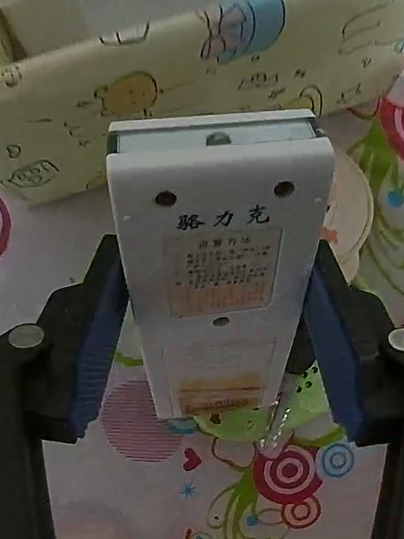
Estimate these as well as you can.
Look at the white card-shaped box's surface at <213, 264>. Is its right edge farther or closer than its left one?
farther

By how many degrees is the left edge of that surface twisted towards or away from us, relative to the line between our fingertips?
towards by 5 degrees

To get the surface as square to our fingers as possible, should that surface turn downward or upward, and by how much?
turn it up by 14 degrees

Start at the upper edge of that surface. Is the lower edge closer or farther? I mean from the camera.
farther

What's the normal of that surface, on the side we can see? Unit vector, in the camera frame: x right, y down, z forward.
[0.08, 0.73, -0.68]

